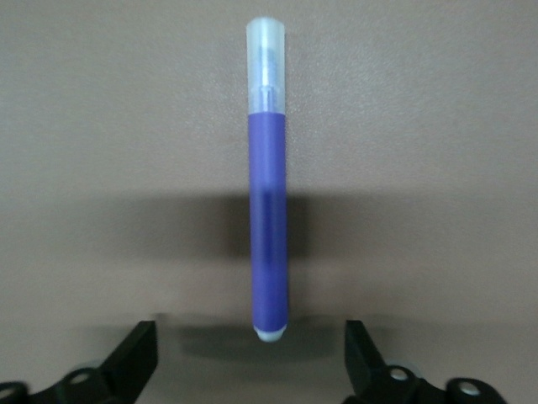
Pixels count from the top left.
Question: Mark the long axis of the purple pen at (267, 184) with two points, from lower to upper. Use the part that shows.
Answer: (268, 342) and (266, 17)

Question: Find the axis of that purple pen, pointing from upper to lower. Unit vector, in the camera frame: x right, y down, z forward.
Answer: x=0.00, y=1.00, z=0.10

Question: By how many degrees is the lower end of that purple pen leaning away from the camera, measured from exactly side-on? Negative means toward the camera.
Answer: 3

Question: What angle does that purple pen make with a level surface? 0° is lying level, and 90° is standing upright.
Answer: 1°.

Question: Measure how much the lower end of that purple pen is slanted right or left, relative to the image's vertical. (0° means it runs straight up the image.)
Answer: 0°.

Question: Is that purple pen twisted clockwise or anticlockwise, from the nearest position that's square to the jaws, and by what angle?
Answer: 1° clockwise.

